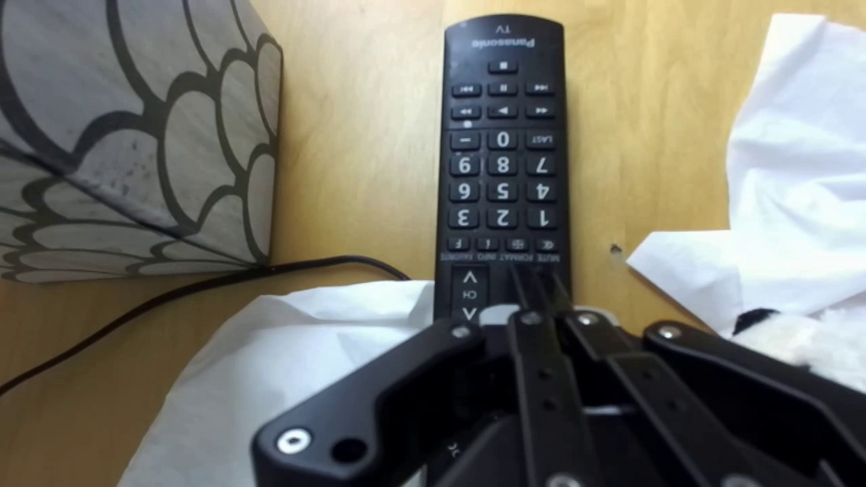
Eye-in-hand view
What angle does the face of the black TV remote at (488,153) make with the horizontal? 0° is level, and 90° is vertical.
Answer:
1°.
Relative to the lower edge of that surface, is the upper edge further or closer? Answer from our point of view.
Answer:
Further.
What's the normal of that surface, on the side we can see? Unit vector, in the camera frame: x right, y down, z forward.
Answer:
(-0.12, -0.25, -0.96)
